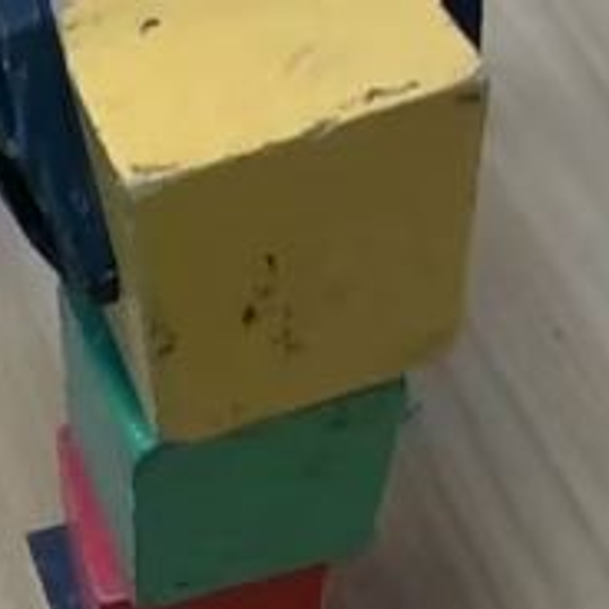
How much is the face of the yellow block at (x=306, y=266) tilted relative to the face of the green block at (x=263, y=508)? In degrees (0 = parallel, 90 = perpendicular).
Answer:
3°.
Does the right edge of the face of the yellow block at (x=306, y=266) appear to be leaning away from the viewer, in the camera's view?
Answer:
Yes.
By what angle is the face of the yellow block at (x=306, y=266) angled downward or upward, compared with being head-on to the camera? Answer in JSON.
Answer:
{"direction": "down", "degrees": 38}
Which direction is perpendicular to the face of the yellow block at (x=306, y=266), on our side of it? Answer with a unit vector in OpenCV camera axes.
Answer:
x=0.33, y=0.59, z=-0.73
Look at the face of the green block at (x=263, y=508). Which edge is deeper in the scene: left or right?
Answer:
The right edge.
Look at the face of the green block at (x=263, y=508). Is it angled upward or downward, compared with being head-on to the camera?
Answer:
Down.
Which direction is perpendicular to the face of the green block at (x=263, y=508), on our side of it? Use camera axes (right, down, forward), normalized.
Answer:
x=0.35, y=0.63, z=-0.69
